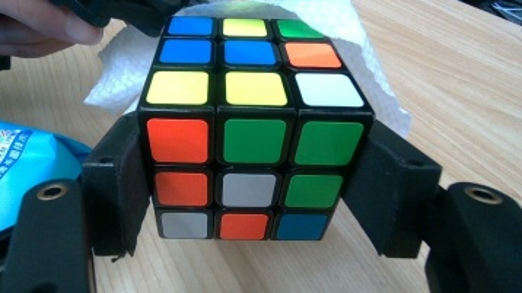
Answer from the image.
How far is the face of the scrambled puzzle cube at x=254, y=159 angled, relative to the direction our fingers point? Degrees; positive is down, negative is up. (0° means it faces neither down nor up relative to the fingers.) 18
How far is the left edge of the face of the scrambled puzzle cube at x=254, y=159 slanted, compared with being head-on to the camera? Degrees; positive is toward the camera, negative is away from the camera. 7
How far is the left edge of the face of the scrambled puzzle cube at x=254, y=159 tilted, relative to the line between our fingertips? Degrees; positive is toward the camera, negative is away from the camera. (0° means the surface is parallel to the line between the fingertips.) -1
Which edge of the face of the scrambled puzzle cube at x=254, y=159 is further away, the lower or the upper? The lower edge.
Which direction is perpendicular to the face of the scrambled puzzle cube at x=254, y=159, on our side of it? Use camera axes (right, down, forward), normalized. [0.11, 0.65, -0.75]
